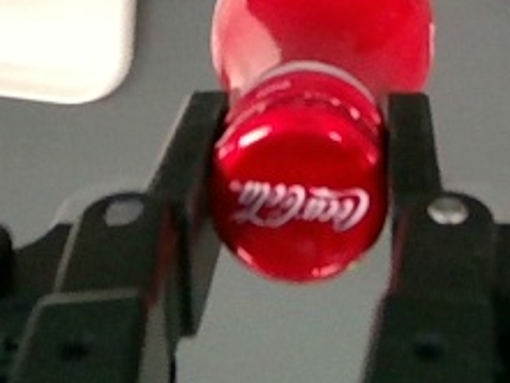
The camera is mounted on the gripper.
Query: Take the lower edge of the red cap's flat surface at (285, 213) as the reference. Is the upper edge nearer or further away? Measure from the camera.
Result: Nearer
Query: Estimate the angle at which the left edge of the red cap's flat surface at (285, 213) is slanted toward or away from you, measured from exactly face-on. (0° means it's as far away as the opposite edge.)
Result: Away by 8°
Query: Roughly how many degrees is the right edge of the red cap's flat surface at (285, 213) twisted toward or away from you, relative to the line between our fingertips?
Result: Toward by 3°
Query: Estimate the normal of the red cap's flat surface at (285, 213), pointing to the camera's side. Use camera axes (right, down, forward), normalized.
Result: [-0.15, 0.44, -0.89]
